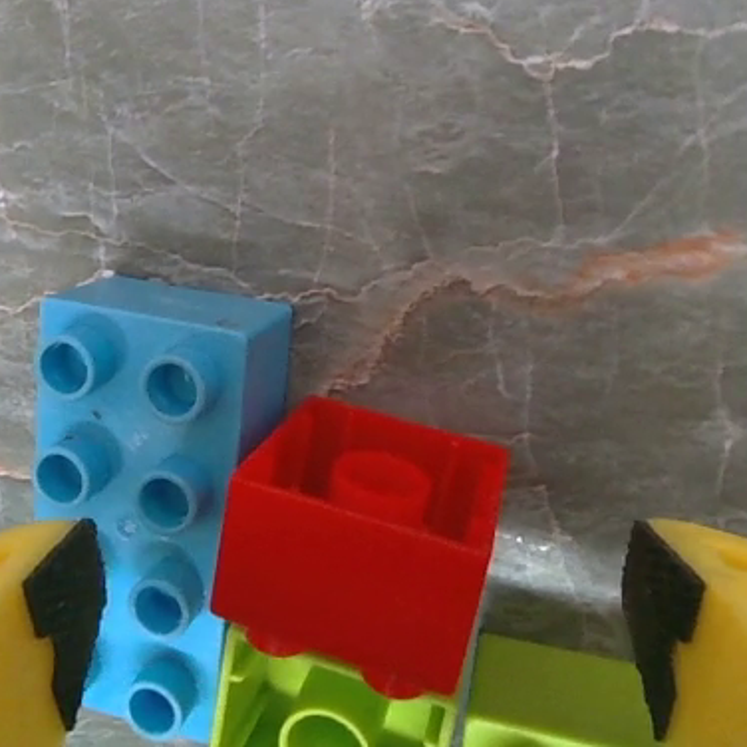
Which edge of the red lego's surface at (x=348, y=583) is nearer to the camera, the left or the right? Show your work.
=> Normal (right, down, forward): [-0.26, 0.26, -0.93]
Result: Right.
